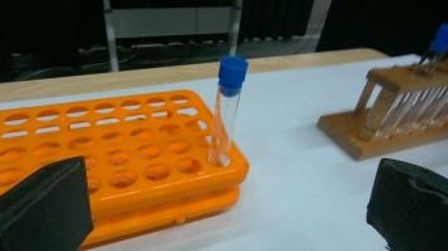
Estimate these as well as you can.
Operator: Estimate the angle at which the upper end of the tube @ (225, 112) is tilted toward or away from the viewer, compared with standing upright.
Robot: toward by 1 degree
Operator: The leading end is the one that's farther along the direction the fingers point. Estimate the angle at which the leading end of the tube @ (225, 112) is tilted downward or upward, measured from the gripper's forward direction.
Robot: down by 66 degrees
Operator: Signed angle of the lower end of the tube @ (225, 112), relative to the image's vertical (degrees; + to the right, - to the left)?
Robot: -9
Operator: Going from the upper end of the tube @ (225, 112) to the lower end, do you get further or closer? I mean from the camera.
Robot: further
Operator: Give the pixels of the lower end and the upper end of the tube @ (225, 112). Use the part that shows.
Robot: (217, 165) and (234, 55)
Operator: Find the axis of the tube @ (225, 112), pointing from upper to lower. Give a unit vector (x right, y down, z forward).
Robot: [-0.13, 0.82, 0.57]
